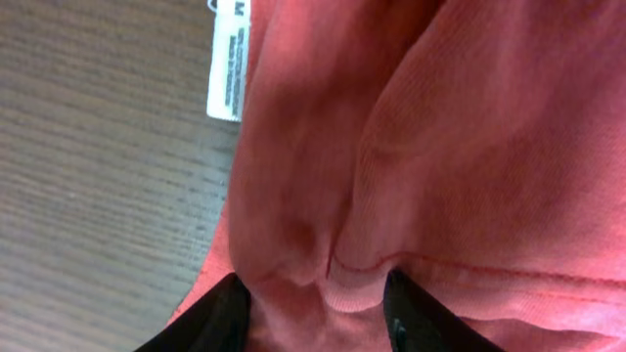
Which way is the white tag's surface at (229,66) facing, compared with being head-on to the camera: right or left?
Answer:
left
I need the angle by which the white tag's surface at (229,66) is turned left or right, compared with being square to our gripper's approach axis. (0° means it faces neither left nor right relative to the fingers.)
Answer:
left by 11 degrees
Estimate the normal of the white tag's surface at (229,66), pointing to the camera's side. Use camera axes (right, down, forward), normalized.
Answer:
x=-0.19, y=0.31, z=-0.93
